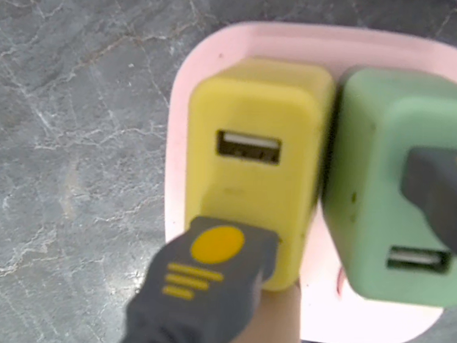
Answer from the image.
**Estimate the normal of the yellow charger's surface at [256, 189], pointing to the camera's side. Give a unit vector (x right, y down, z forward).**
x=-0.14, y=0.28, z=-0.95

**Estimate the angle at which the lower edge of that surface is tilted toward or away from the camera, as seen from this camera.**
19° away from the camera

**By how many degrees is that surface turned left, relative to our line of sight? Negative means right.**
4

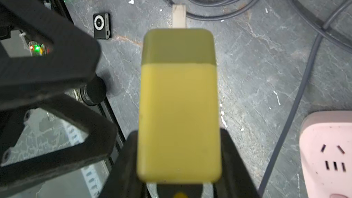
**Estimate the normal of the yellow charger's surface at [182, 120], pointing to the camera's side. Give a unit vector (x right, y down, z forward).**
x=0.00, y=-0.04, z=-1.00

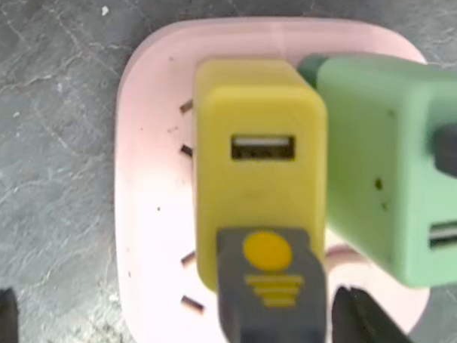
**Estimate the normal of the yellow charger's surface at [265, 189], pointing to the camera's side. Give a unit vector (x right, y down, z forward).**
x=0.05, y=0.25, z=-0.97

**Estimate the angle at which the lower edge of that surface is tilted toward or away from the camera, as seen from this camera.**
16° away from the camera

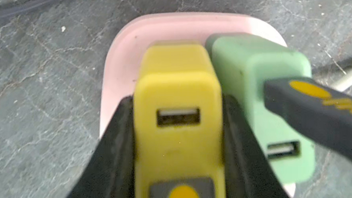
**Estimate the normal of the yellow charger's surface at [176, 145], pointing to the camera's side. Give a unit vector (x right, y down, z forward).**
x=0.06, y=0.36, z=-0.93

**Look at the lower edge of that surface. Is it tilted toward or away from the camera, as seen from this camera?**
away from the camera

